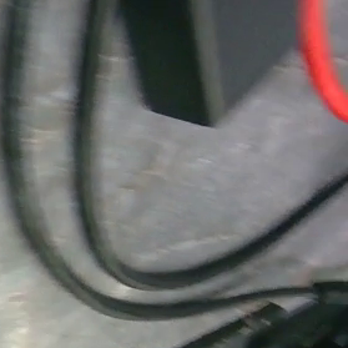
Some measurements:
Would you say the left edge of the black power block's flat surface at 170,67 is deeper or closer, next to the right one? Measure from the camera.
deeper
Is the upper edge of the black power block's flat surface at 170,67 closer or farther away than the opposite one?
closer
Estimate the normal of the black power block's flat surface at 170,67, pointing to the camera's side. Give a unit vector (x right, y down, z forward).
x=-0.64, y=0.66, z=-0.39
